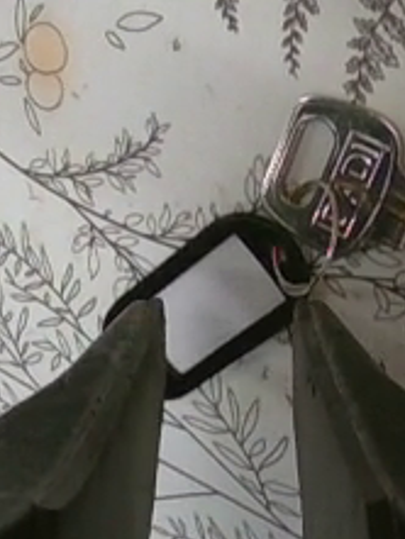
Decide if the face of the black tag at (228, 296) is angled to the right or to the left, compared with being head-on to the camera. Left
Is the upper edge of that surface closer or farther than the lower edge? Closer
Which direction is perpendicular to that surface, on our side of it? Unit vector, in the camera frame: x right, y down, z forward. (-0.50, 0.32, -0.80)
